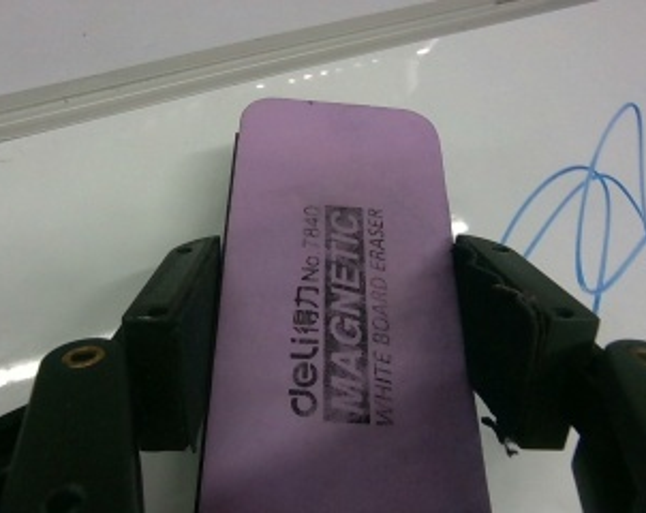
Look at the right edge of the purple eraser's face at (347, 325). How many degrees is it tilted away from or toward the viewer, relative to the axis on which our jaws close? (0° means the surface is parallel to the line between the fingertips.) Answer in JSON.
{"direction": "away", "degrees": 4}
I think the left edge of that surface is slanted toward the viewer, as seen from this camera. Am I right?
yes
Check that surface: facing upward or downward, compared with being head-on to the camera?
up
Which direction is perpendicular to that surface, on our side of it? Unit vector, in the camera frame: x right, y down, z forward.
(0.12, -0.44, -0.89)
